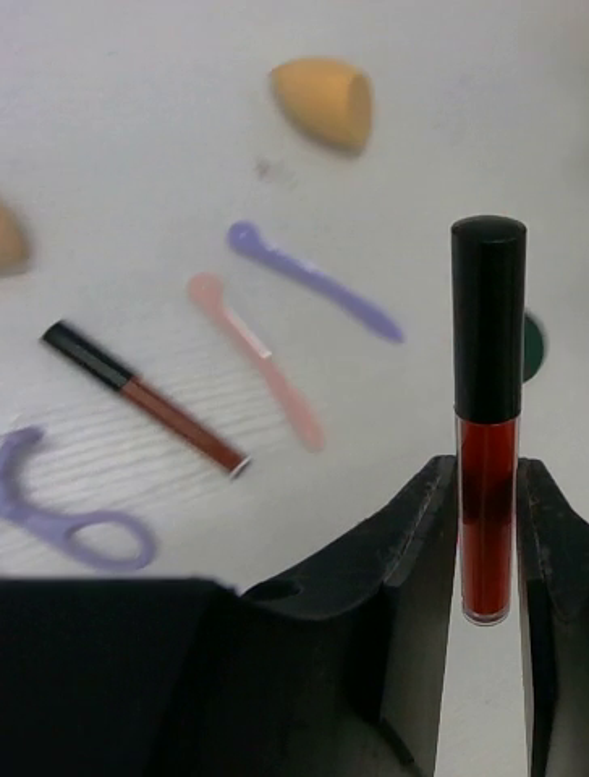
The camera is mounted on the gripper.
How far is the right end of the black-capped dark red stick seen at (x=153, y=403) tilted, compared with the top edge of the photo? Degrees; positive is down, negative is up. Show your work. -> Ends: right (x=243, y=469); left (x=50, y=328)
Result: 36
